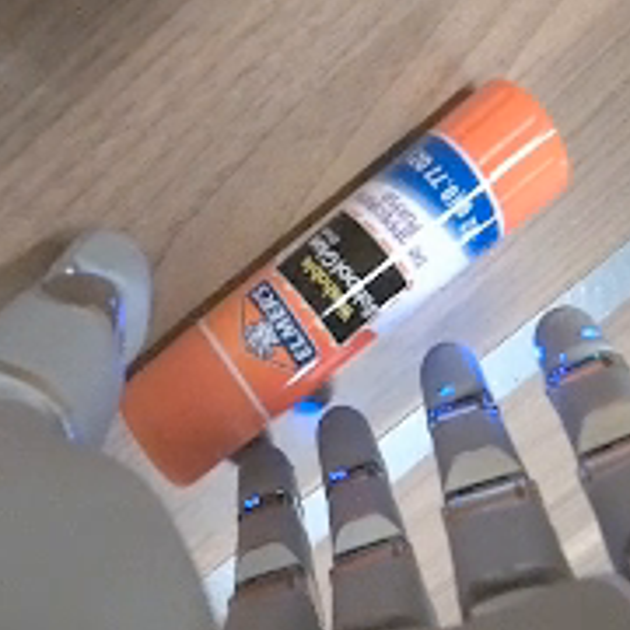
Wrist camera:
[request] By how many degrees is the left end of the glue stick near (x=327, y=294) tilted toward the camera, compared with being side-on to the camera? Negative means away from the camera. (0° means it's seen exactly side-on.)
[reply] 9
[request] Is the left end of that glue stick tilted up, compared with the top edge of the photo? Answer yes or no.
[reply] No
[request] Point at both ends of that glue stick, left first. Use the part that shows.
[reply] (x=141, y=447) and (x=546, y=113)
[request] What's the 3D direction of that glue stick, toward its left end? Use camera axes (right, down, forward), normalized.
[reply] [-0.79, 0.60, -0.11]
